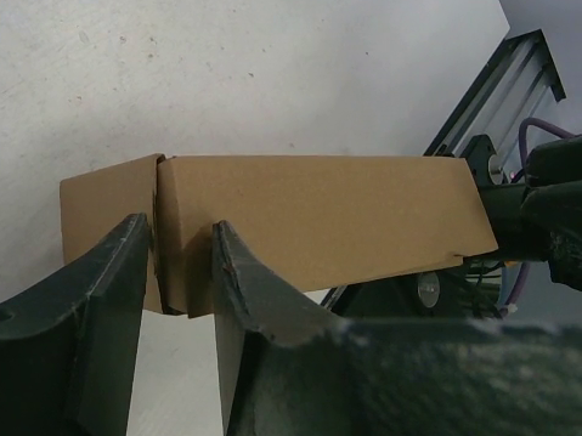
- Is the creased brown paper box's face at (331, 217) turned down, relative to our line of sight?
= No.
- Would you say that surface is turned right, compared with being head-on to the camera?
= Yes.
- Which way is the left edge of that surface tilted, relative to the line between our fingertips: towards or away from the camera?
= Towards.
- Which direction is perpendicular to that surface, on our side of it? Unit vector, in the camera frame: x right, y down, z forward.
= x=0.66, y=-0.20, z=-0.72
